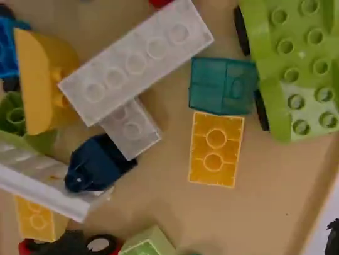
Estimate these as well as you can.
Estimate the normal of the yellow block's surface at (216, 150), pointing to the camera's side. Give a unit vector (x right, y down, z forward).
(-0.26, 0.16, -0.95)
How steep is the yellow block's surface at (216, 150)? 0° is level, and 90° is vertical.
2 deg
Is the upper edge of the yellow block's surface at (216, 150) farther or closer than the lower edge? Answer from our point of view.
Closer
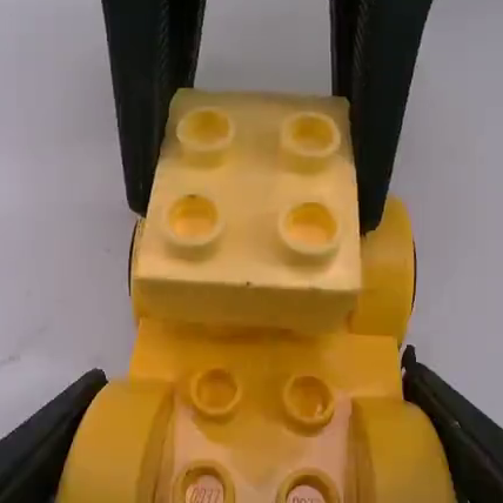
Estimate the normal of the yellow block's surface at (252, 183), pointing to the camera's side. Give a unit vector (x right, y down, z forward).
(-0.06, -0.31, -0.95)
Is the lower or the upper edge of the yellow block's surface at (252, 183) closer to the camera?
Lower
